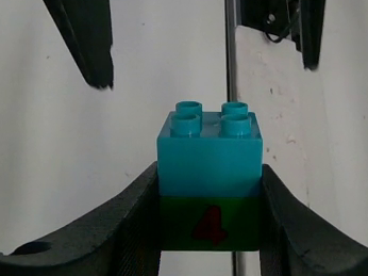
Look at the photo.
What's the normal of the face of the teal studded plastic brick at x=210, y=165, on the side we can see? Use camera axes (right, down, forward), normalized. x=-0.08, y=0.33, z=-0.94
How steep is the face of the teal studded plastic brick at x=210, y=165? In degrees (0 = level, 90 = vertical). 47 degrees
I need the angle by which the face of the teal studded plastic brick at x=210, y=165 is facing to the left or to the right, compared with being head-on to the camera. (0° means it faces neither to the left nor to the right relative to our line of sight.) 1 degree left
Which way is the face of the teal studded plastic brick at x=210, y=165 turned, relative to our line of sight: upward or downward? Down
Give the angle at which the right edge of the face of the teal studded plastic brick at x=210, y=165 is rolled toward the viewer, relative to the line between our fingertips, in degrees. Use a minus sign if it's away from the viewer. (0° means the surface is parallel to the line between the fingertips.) -2
